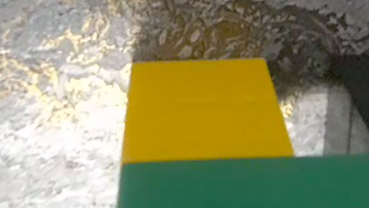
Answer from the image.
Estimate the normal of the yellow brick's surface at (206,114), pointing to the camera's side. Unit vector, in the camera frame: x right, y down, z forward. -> x=-0.05, y=-0.87, z=-0.49
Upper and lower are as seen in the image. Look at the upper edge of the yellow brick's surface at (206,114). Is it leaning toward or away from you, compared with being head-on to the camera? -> Away.
